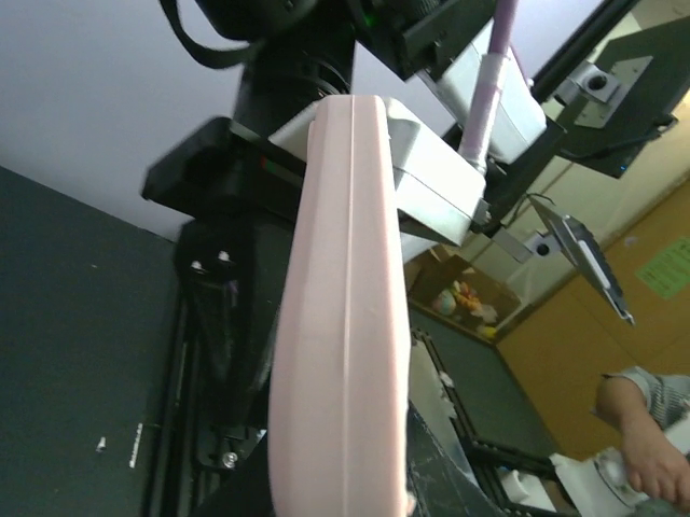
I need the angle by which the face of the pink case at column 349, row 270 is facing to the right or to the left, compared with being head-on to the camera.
to the left by 3 degrees
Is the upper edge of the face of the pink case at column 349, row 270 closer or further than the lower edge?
further
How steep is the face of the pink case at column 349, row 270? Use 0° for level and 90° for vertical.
47 degrees
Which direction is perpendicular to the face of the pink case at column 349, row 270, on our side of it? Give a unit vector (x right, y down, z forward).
x=-0.05, y=-0.59, z=-0.80
